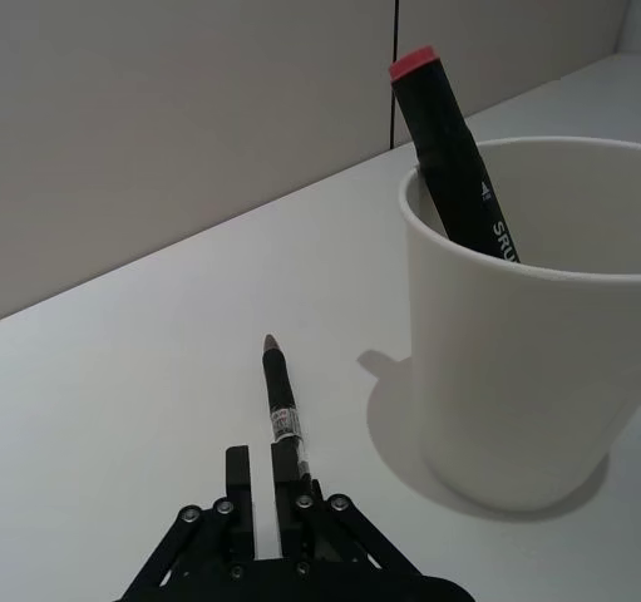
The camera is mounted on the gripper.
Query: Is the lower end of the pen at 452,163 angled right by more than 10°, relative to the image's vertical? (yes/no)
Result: Yes
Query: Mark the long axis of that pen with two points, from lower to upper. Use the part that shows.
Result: 491,269 and 411,53
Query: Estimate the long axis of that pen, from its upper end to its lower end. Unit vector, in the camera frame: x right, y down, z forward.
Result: x=0.39, y=0.88, z=0.27
